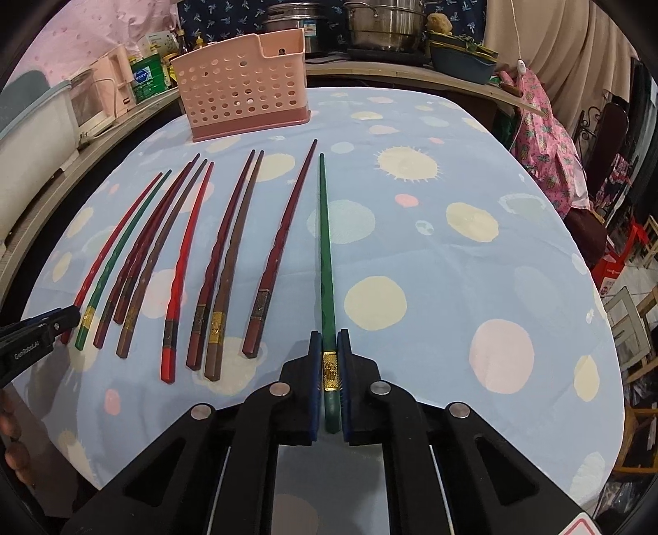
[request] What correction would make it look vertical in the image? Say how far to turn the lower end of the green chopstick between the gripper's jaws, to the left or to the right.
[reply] Turn it left by 2°.
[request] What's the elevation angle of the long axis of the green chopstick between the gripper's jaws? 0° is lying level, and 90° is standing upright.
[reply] 3°.
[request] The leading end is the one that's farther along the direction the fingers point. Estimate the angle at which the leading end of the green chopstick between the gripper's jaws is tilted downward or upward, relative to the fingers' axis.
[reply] Up by 37°.
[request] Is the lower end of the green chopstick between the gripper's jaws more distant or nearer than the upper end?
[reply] Nearer.
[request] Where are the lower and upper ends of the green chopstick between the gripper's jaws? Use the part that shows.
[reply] column 333, row 433 and column 321, row 153
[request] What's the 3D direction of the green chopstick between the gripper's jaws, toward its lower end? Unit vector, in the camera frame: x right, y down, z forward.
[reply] x=0.04, y=0.77, z=-0.64
